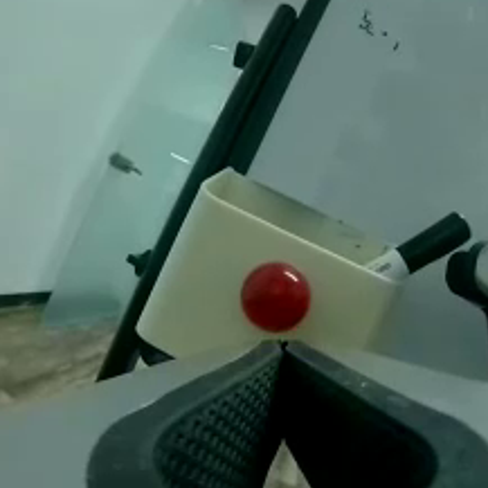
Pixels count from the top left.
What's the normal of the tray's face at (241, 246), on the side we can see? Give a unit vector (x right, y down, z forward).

x=-0.13, y=0.03, z=-0.99

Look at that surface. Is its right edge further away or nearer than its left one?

nearer

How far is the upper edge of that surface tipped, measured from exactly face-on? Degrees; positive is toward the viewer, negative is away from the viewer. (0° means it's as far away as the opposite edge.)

2

